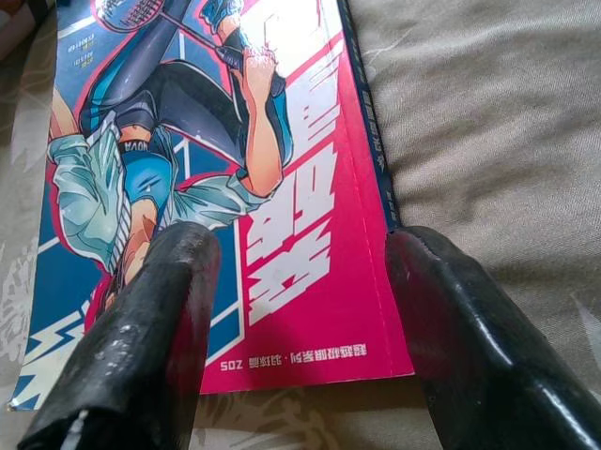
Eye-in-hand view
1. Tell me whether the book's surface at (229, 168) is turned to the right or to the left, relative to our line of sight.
to the left
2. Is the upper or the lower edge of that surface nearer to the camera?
the lower edge
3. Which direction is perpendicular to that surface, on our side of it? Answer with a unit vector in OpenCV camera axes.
(-0.40, -0.25, -0.88)
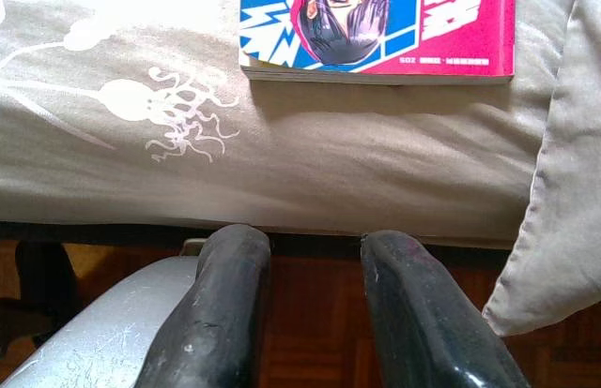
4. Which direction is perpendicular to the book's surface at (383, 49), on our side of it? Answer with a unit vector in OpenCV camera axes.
(-0.01, -0.01, -1.00)
